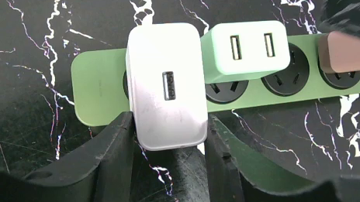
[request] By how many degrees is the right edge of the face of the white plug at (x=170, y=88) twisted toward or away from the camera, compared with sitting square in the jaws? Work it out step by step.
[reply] Normal (right, down, forward): (0.18, 0.00, -0.98)
Line between the fingertips: (1.00, 0.01, 0.02)
Result: away by 9 degrees
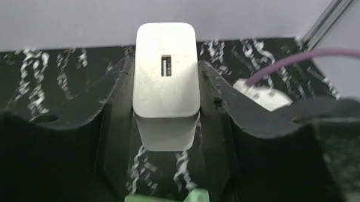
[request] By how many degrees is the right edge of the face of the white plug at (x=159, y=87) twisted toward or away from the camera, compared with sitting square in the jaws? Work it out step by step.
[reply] Normal (right, down, forward): (0.04, -0.33, -0.94)
Line between the fingertips: (1.00, 0.01, 0.03)
Result: 0 degrees
